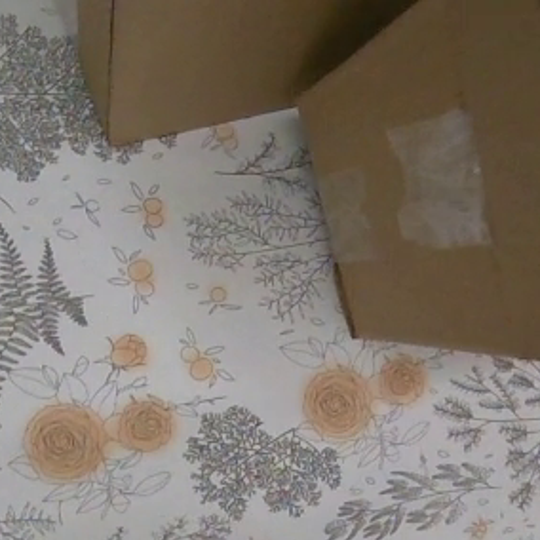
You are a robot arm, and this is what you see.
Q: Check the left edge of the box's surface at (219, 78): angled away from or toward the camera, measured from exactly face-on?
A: Toward
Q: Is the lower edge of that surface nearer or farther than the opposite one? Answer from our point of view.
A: Farther
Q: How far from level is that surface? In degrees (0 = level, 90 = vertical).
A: 84 degrees
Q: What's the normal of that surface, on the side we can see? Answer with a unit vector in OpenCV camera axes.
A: x=0.28, y=0.95, z=-0.15
